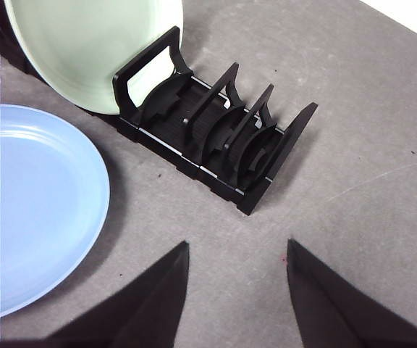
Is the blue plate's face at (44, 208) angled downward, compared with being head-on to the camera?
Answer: no
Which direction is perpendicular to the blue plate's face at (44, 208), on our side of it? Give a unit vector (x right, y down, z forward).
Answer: (0.13, -0.46, -0.88)
